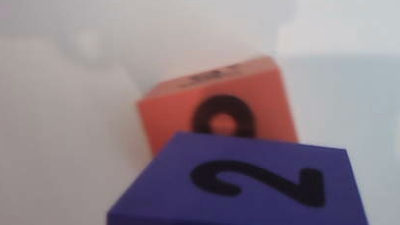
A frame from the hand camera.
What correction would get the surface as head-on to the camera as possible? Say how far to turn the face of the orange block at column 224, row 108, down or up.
Turn it up by 10°

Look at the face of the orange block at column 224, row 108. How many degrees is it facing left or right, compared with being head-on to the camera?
Left by 1°

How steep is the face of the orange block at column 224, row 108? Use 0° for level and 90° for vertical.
3°

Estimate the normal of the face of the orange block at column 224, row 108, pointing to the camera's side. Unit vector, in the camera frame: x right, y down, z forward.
(-0.07, 0.17, -0.98)

